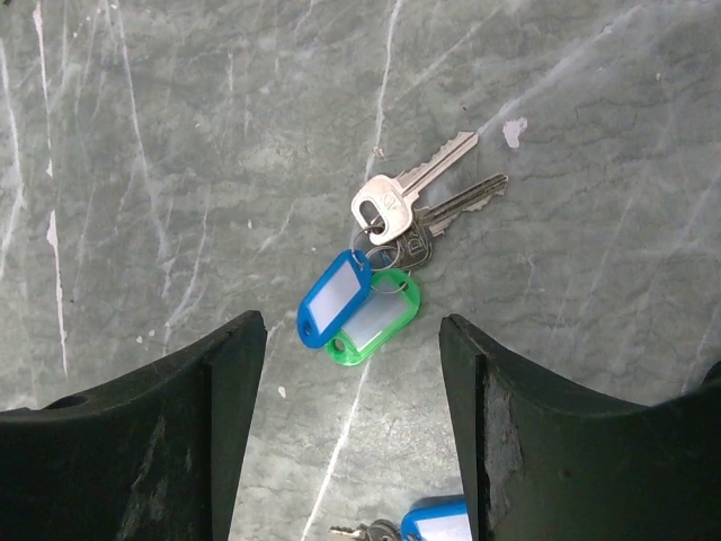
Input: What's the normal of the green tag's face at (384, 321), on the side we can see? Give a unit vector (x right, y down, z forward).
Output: (-0.37, 0.14, -0.92)
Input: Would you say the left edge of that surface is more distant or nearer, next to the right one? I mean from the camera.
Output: more distant
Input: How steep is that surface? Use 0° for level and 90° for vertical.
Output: 5 deg
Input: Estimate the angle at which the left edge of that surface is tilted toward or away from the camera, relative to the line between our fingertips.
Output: away by 21 deg
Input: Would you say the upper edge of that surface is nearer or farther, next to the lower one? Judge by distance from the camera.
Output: nearer
